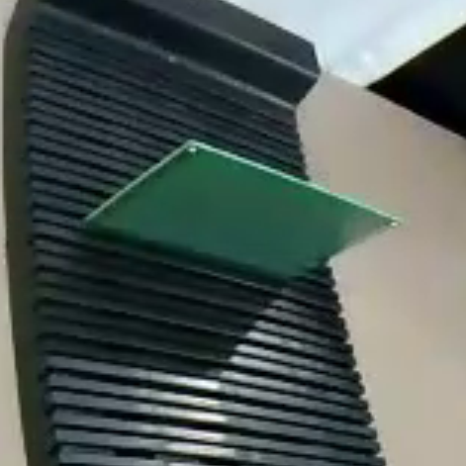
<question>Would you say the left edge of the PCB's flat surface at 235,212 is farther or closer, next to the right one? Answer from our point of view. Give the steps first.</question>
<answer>Normal (right, down, forward): x=0.08, y=0.86, z=-0.50
Result: Closer.</answer>
